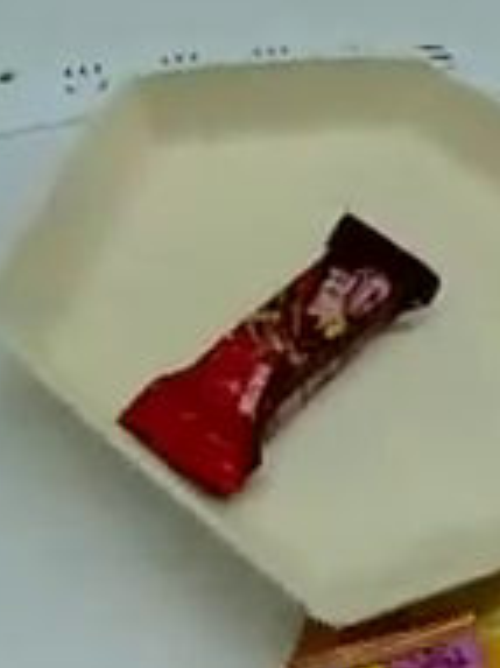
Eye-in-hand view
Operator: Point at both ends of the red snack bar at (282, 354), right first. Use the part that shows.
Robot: (408, 243) and (163, 471)
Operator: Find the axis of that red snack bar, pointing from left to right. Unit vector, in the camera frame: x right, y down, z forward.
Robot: x=0.65, y=-0.58, z=0.49
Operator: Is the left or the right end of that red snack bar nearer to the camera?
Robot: The left end.
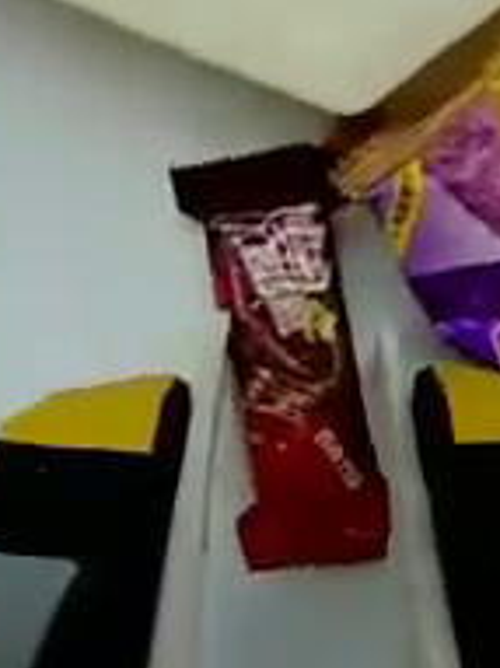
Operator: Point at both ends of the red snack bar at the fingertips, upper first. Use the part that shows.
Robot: (254, 152) and (335, 566)
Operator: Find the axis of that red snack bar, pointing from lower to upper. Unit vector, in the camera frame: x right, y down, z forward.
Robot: x=-0.17, y=-0.98, z=0.00
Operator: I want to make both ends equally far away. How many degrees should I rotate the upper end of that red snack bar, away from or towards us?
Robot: Turn it away from us by 3 degrees.
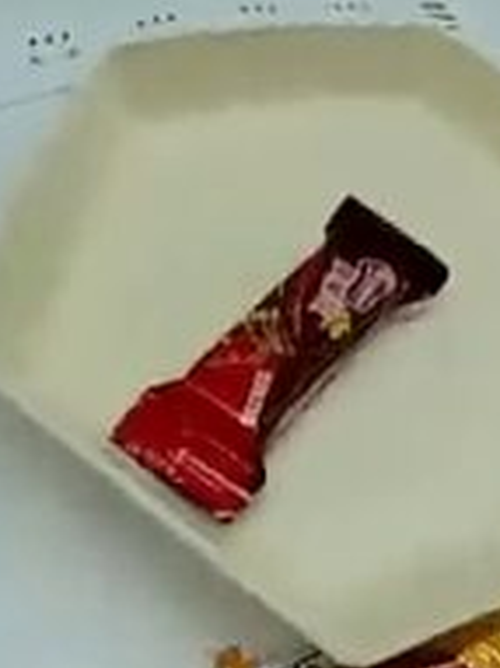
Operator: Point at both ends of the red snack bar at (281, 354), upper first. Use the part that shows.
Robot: (407, 229) and (164, 487)
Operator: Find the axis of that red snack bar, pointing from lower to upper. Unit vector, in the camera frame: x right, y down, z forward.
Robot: x=0.61, y=-0.64, z=0.47
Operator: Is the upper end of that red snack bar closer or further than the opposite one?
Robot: Further.
